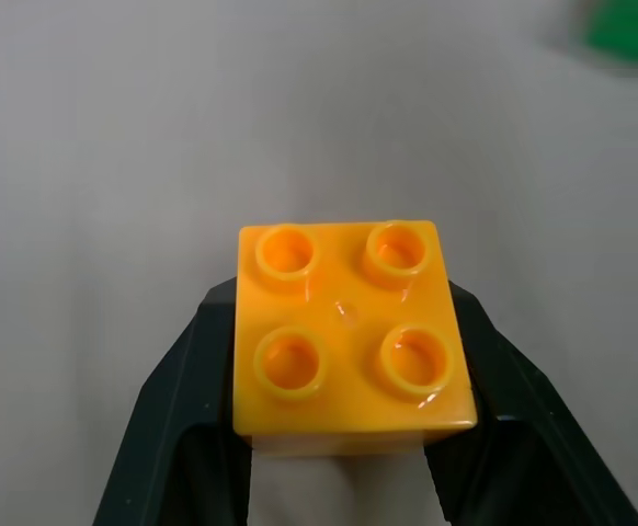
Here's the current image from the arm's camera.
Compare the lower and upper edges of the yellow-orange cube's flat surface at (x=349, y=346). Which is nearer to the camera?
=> Lower
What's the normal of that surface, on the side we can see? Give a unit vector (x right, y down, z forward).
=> [0.03, -0.48, -0.87]
